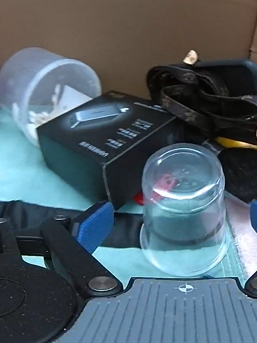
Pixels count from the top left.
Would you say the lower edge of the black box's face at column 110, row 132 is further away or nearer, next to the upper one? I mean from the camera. nearer
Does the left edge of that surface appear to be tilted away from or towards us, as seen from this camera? away
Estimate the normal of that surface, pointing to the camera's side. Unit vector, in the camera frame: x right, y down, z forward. x=-0.14, y=-0.78, z=-0.61
